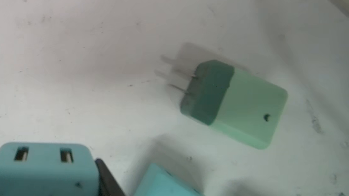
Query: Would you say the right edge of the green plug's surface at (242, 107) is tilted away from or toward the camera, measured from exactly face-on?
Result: Away.
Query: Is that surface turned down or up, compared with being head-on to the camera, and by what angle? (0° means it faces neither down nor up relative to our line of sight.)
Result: Down by 2°.
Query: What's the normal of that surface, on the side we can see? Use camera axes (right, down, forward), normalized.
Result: [0.31, 0.03, -0.95]
